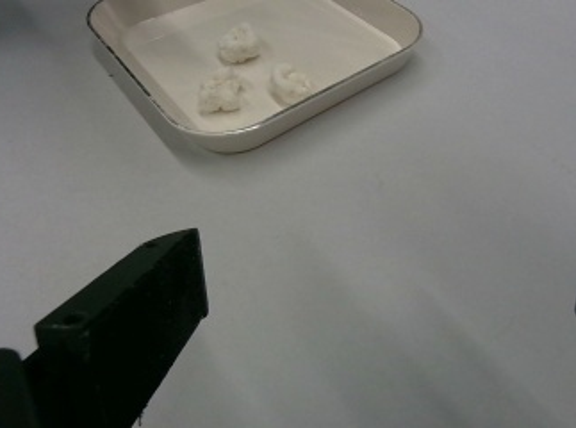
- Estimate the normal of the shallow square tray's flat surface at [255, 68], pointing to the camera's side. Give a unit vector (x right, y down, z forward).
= x=-0.11, y=-0.58, z=-0.81
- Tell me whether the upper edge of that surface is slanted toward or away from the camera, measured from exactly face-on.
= away from the camera
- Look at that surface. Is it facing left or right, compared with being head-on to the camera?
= left
